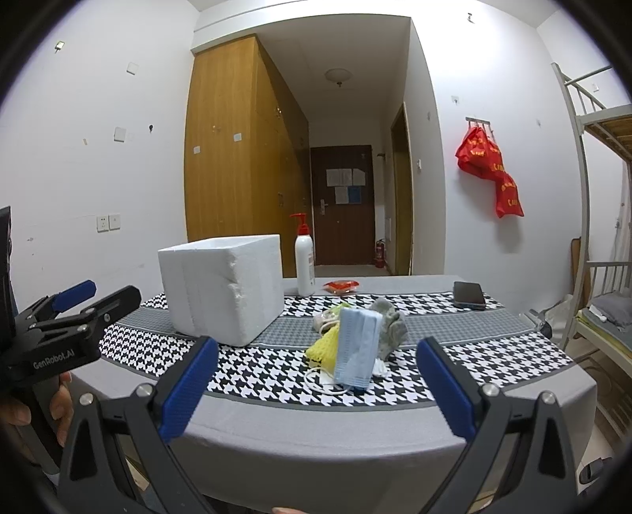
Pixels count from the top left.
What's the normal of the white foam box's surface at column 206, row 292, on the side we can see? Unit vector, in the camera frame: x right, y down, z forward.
[-0.26, 0.18, -0.95]
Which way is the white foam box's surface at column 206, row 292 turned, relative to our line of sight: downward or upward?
down
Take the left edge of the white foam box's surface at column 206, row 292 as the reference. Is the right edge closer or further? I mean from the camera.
closer
